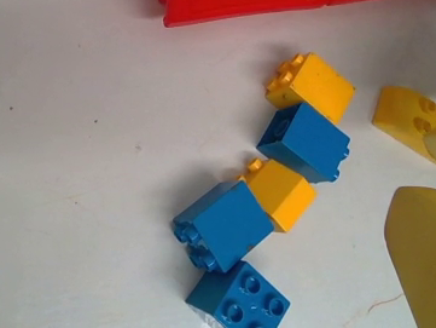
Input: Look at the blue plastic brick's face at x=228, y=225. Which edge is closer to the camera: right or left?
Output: Left
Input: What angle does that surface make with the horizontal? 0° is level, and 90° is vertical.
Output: 1°
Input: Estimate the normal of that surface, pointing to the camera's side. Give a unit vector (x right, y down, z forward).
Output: [0.39, -0.11, -0.91]
